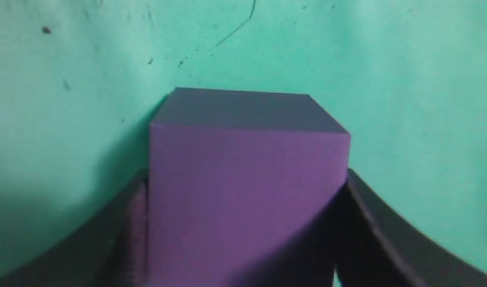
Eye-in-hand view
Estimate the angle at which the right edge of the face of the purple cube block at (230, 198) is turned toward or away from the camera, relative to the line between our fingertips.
Away by 2°.
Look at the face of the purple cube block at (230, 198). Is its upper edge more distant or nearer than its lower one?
Nearer.
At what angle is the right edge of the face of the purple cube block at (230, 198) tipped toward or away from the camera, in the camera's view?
Away by 1°.
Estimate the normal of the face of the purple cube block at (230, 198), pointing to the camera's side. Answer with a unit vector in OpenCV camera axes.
[0.05, 0.30, -0.95]
